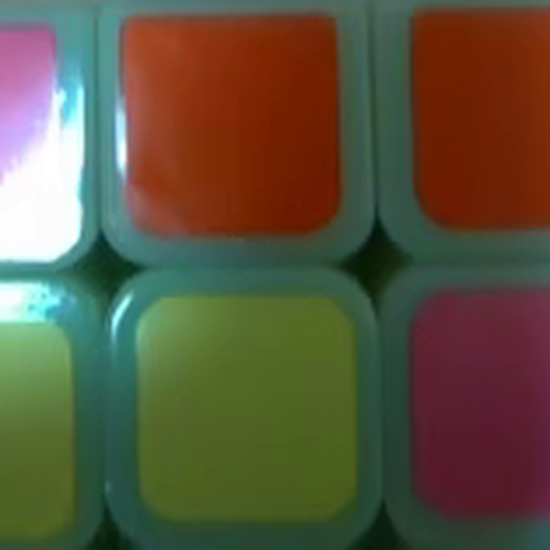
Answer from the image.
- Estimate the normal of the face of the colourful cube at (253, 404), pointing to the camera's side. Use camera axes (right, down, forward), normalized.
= x=0.00, y=0.22, z=-0.98
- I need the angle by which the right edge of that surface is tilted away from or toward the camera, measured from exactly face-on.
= Toward by 1 degree.
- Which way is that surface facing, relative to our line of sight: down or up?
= Down.
